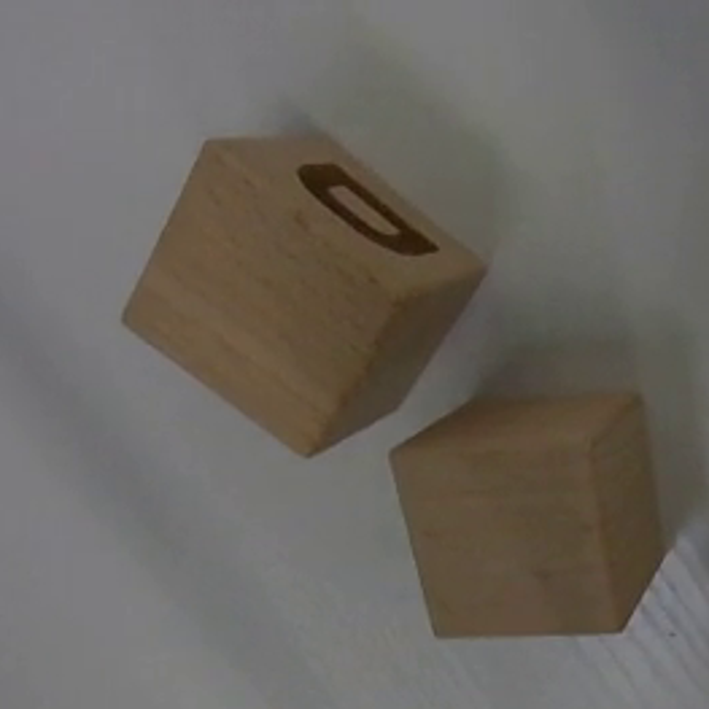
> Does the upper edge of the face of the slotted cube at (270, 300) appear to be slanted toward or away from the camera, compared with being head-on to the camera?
Toward
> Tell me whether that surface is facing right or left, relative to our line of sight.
Left
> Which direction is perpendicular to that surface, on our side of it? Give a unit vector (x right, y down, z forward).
[-0.44, 0.20, -0.87]
